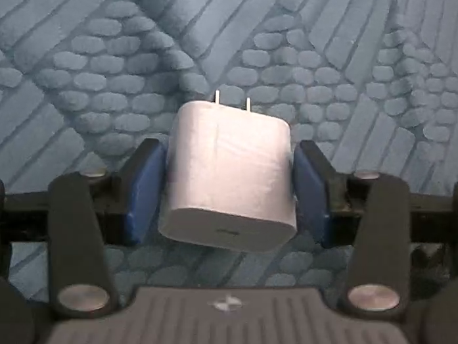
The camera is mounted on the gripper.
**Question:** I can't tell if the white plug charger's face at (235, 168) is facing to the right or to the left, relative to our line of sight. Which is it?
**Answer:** Right.

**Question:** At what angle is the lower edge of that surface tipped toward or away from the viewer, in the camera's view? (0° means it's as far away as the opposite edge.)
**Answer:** 26 degrees toward.

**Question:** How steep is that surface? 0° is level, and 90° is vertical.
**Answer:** 10 degrees.

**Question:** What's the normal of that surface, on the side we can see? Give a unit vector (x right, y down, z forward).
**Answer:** [0.28, -0.41, -0.87]

